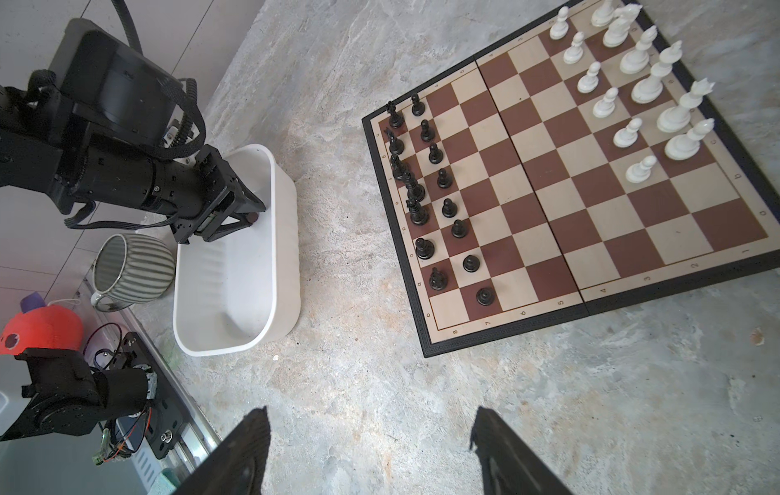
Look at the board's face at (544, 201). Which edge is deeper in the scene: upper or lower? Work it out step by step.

Normal (right, down, forward): (-0.30, -0.26, -0.92)
Result: The upper edge.

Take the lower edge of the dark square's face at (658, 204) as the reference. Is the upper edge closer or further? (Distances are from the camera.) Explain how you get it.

Normal (right, down, forward): (-0.29, -0.26, -0.92)
Result: Further.

